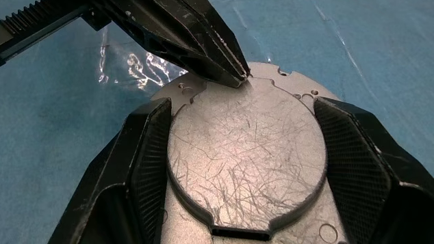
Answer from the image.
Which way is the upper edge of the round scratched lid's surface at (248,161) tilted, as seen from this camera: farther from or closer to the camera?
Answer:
farther
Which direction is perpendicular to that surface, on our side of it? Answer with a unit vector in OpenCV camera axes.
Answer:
(0.01, -0.59, -0.81)
